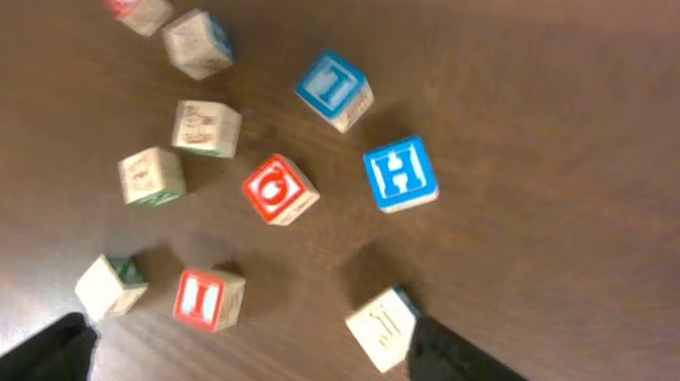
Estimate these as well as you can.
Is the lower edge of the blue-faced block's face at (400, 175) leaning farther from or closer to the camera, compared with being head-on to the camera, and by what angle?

7° closer to the camera.

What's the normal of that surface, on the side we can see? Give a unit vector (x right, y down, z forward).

x=-0.24, y=-0.10, z=-0.97

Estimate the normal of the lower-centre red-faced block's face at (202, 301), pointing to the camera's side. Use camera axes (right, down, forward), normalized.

x=-0.24, y=-0.13, z=-0.96

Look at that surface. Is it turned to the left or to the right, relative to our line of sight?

To the left.

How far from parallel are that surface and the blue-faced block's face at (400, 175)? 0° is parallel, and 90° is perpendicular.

2°.

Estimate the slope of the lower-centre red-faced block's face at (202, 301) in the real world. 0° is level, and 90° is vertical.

2°.

